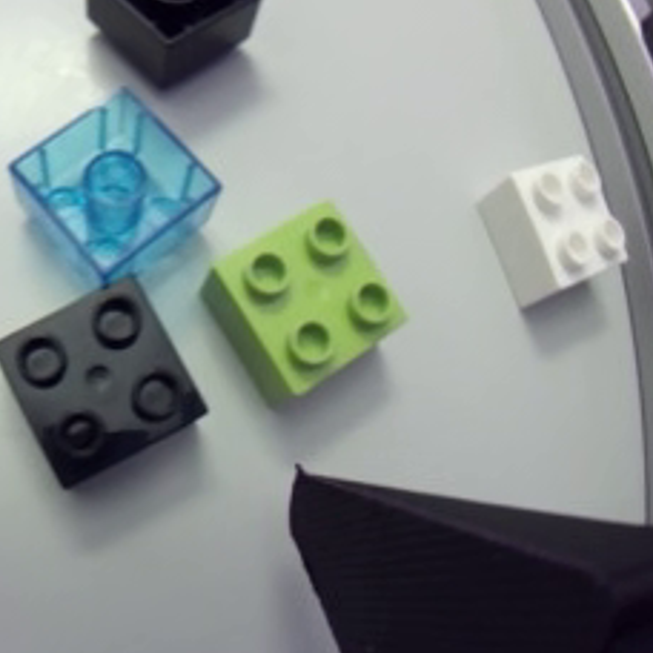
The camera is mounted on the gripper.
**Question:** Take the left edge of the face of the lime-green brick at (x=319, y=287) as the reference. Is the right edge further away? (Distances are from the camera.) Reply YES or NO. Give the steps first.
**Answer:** Normal (right, down, forward): (0.33, -0.22, -0.92)
Result: YES

